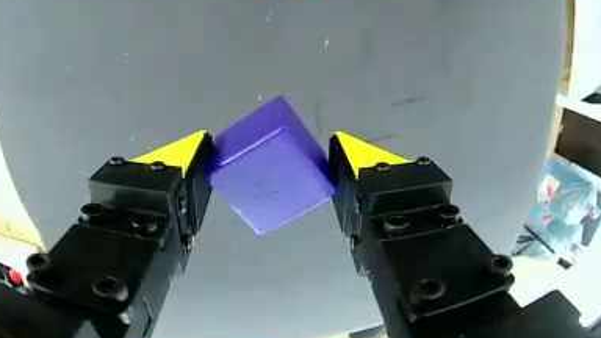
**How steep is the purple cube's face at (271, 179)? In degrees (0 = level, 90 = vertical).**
7°.

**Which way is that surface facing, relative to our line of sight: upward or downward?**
Downward.

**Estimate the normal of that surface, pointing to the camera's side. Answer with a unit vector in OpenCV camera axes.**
[0.06, 0.56, -0.82]

